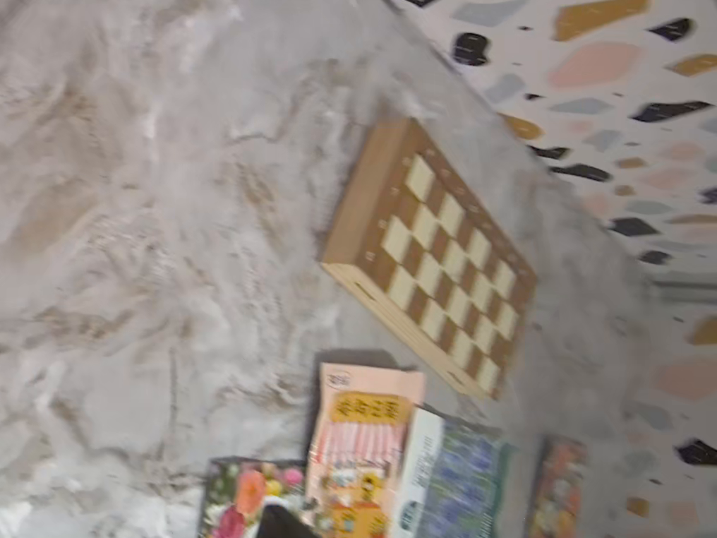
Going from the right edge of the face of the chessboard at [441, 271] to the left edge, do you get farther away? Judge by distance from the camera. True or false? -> False
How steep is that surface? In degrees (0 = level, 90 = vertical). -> 1°
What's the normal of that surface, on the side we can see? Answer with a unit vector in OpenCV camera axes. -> [0.84, 0.05, -0.54]
